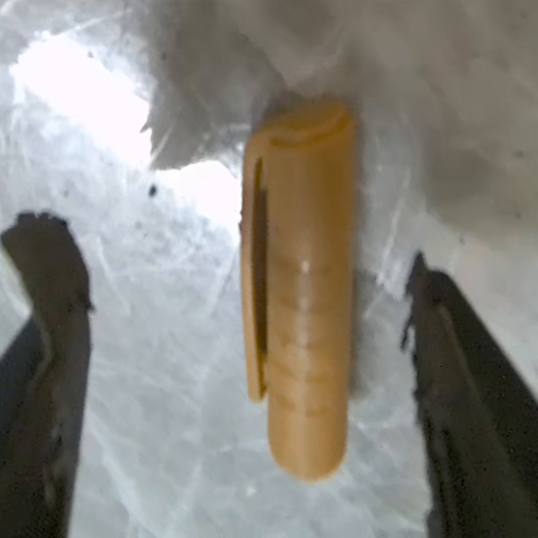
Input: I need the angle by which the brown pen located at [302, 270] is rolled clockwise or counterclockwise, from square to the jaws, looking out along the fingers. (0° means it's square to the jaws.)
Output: CCW by 2 degrees
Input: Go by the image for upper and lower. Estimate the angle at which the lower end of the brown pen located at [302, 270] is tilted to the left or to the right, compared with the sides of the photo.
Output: right by 1 degree
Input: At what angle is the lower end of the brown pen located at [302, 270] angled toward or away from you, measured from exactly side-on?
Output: away by 40 degrees
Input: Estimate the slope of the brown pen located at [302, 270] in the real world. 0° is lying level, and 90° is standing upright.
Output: 3 degrees
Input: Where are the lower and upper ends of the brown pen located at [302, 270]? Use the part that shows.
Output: [305, 480] and [300, 98]
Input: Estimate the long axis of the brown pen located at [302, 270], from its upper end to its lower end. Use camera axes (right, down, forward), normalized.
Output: [0.02, 0.79, 0.61]
